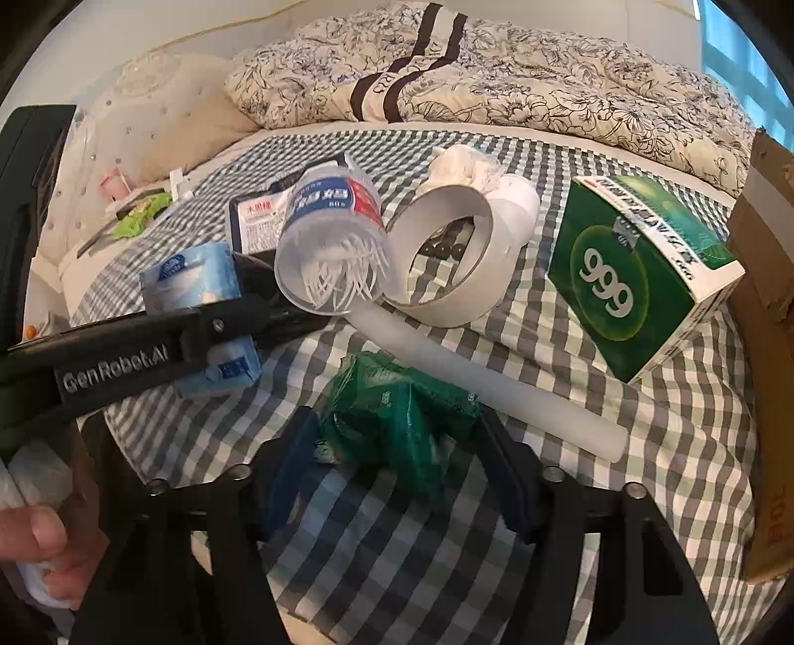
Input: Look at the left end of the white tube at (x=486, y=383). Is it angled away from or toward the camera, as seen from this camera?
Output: away
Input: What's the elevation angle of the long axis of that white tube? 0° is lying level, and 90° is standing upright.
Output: 3°
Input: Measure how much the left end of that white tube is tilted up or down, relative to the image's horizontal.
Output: 26° up
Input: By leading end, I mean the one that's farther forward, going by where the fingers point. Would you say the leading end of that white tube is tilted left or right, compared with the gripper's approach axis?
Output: left
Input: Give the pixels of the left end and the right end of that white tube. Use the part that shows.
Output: (x=347, y=313) and (x=623, y=451)
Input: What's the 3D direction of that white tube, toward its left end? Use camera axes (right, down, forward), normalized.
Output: (-0.78, -0.36, 0.51)
